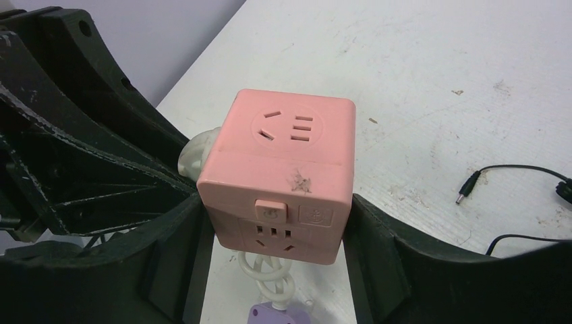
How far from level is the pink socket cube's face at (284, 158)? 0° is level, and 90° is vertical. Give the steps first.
Normal (right, down, forward): x=-0.01, y=-0.64, z=-0.77
Up: x=-0.45, y=-0.39, z=-0.81
Result: 29°
